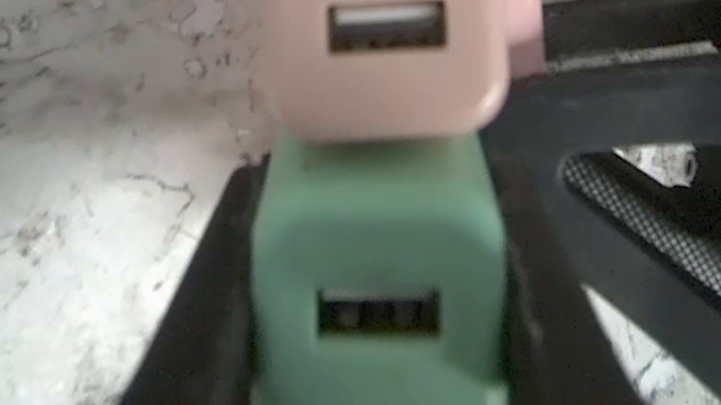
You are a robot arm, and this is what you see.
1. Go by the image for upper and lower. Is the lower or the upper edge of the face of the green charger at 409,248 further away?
lower
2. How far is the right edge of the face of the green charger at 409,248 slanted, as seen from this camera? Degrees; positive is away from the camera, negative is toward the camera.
4
